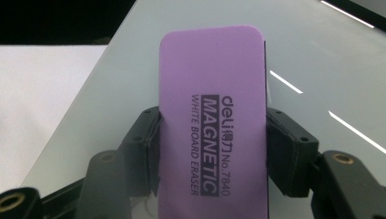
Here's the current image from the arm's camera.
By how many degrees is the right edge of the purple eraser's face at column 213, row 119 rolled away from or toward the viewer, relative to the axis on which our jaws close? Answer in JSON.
{"direction": "toward", "degrees": 11}

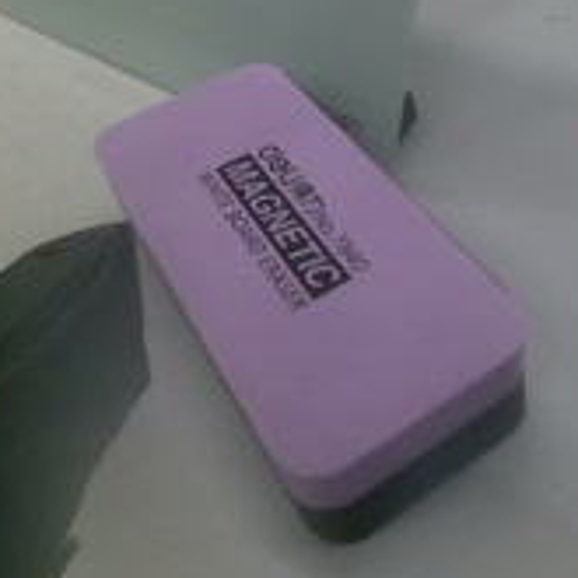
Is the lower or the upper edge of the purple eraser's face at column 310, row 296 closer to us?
Lower

